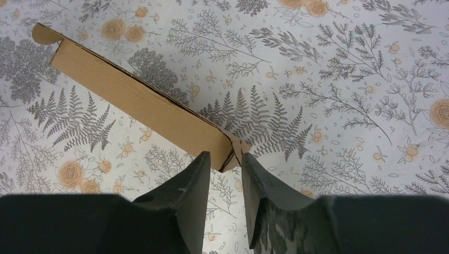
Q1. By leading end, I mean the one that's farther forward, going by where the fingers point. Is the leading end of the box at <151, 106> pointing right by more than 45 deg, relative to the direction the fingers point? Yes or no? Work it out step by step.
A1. Ends: left <31, 30>; right <240, 163>
Axis, right to left (right, down, forward): (-0.84, -0.51, 0.20)
Fingers: (0.01, -0.76, 0.65)
Result: no

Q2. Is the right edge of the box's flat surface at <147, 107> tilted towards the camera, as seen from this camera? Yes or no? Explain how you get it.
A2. Normal (right, down, forward): (-0.25, 0.04, -0.97)
Result: yes

